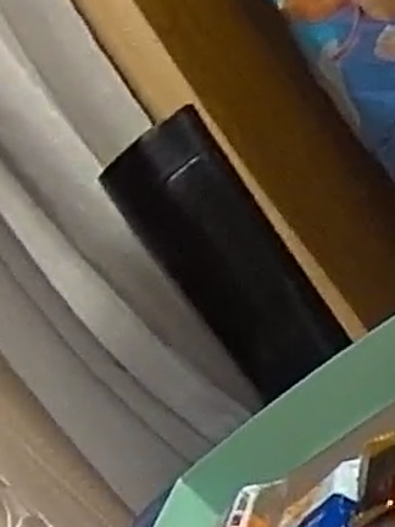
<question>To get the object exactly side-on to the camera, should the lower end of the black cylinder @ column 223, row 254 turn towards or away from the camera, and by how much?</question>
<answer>Turn it towards the camera by 4 degrees.</answer>
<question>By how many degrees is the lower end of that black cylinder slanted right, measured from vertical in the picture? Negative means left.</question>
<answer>34</answer>
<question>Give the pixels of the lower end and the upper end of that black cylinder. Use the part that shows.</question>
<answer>column 308, row 375 and column 144, row 134</answer>
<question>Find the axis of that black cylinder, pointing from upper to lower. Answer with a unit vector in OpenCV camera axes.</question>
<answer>[0.60, 0.80, 0.05]</answer>
